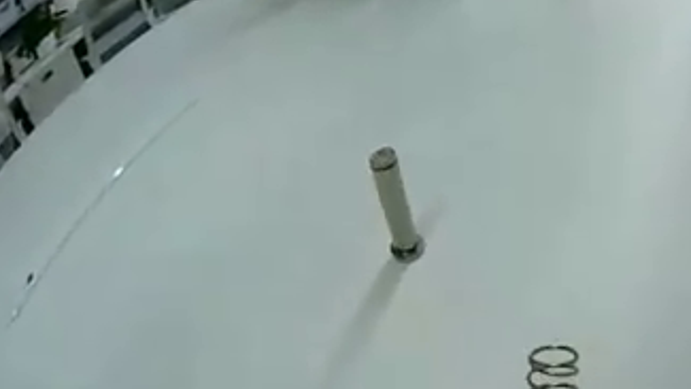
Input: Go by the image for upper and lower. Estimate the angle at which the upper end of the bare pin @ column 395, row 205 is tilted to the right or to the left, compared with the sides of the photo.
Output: To the left by 16°
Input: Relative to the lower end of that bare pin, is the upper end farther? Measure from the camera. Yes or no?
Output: No
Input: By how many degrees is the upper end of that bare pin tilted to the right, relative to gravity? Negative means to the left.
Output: 0
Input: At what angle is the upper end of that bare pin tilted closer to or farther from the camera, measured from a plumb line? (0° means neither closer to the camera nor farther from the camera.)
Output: Closer to the camera by 2°
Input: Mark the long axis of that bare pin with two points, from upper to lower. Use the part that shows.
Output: column 379, row 148 and column 412, row 261
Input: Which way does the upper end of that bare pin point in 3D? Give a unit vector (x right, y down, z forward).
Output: (-0.29, -0.72, -0.64)
